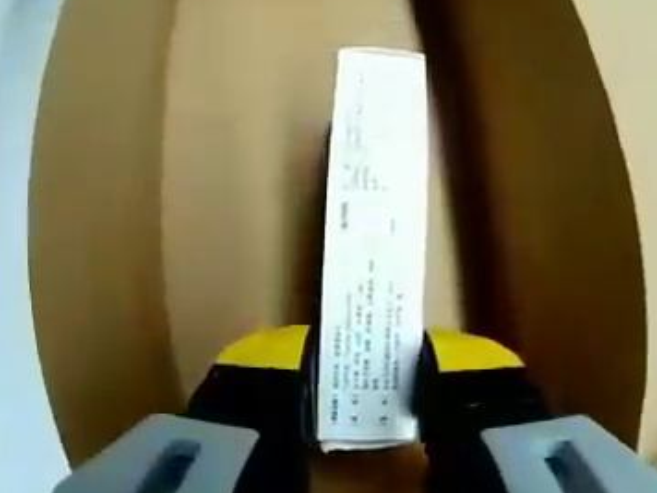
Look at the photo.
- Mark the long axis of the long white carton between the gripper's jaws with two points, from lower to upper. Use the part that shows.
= column 357, row 454 and column 387, row 48
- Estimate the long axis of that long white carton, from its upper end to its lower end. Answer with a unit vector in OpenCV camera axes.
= x=-0.09, y=0.99, z=-0.06
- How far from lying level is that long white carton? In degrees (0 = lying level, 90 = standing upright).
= 1°
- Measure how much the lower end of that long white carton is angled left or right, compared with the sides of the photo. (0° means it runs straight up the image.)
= left by 4°
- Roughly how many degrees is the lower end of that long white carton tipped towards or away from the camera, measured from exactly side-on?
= towards by 4°
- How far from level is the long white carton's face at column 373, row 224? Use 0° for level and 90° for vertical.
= 1°
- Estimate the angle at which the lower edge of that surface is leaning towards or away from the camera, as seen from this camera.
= towards by 6°
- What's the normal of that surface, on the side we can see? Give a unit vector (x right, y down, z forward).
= x=0.03, y=-0.05, z=-1.00
